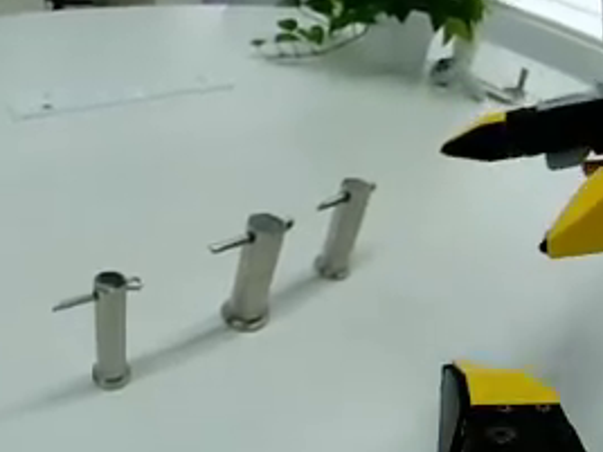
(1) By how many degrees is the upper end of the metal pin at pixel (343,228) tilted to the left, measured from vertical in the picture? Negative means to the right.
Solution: -17
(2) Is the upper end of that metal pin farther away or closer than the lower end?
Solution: Closer.
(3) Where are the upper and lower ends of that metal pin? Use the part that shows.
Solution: (357,179) and (328,277)
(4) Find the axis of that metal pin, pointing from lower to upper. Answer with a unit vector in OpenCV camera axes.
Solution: [0.21, -0.84, -0.50]
